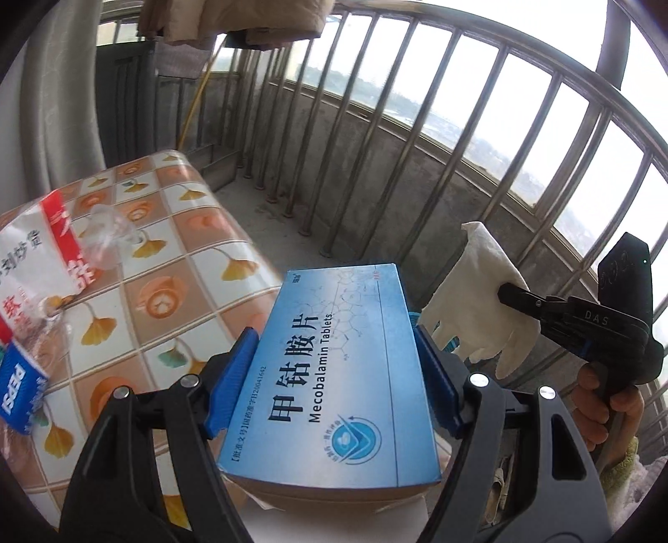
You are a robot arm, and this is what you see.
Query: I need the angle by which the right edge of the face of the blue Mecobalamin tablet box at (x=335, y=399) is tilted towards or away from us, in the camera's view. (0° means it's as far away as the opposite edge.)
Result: 7° towards us
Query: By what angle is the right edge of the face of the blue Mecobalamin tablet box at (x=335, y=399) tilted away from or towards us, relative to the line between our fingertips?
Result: 7° towards us
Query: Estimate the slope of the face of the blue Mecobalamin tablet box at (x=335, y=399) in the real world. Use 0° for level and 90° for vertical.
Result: 26°
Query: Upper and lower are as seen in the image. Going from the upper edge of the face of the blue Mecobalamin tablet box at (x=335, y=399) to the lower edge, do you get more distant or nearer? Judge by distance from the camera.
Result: Nearer
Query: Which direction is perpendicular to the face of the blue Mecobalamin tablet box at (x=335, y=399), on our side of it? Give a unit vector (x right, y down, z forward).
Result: x=-0.11, y=-0.87, z=-0.48
